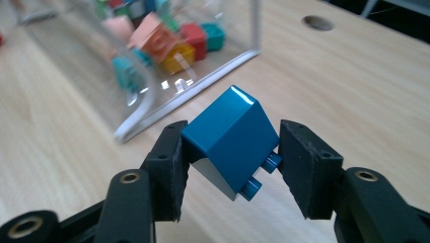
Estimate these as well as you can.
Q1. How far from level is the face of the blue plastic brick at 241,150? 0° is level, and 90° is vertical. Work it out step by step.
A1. Normal (right, down, forward): x=0.47, y=0.12, z=-0.87
Up: x=0.09, y=-0.61, z=-0.78
Result: 49 deg

